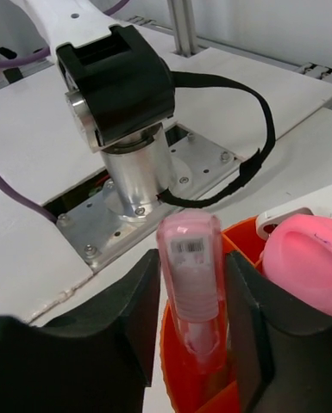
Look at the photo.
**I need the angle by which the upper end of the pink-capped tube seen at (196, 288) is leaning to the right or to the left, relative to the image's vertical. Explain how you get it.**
Ends: upper (185, 210); lower (207, 373)
Result: Left by 8°.

